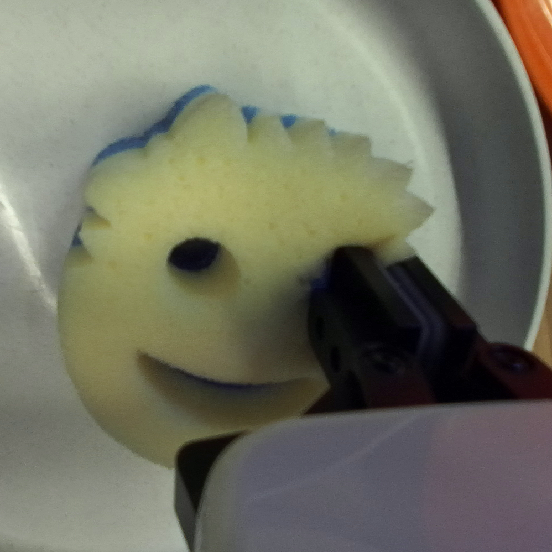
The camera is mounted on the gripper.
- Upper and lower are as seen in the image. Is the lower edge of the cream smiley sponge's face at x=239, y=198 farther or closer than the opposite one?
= Farther.
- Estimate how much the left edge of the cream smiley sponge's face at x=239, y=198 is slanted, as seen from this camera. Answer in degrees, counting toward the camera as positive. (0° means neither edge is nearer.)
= 7
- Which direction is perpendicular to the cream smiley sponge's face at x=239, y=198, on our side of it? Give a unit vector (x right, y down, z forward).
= (0.17, 0.38, -0.91)
